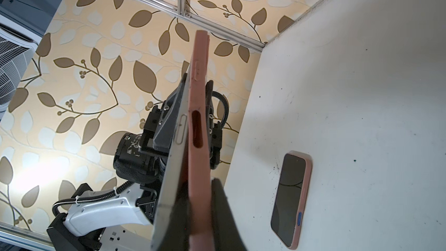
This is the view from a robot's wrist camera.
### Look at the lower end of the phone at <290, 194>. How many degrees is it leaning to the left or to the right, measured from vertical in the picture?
Left by 11 degrees.

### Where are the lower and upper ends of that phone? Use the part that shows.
<281, 244> and <299, 152>

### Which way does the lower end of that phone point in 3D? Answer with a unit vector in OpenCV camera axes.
[-0.30, 0.95, -0.05]

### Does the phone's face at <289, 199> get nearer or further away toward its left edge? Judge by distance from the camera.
Further away.

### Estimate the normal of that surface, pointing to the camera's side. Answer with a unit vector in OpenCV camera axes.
[-0.92, -0.30, -0.25]

